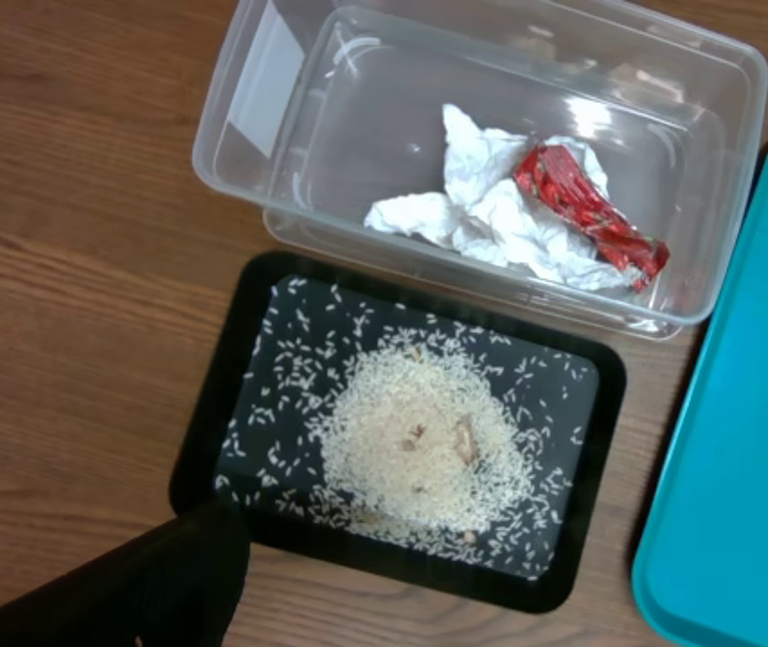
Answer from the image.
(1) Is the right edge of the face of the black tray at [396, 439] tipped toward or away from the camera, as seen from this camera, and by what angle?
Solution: Toward by 7 degrees.
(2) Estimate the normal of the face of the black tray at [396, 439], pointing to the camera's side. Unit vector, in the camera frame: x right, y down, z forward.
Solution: x=-0.14, y=-0.09, z=-0.99
